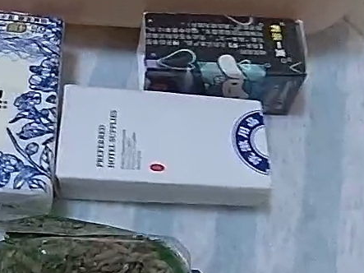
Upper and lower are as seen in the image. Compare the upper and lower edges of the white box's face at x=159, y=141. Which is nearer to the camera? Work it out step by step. Normal (right, down, forward): [0.17, -0.52, -0.84]
Result: lower
